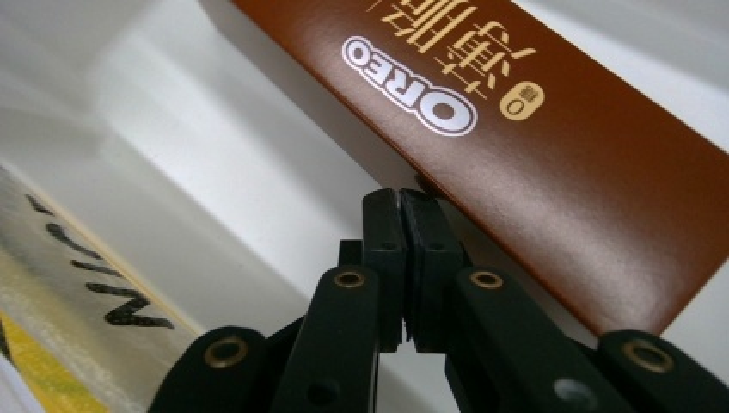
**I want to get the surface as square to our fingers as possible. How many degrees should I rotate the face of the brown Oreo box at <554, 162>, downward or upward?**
turn it 32° down

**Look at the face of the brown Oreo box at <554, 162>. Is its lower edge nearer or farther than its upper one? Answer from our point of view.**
nearer

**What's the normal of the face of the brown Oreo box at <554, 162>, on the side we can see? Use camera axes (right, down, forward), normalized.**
x=-0.09, y=-0.24, z=-0.97

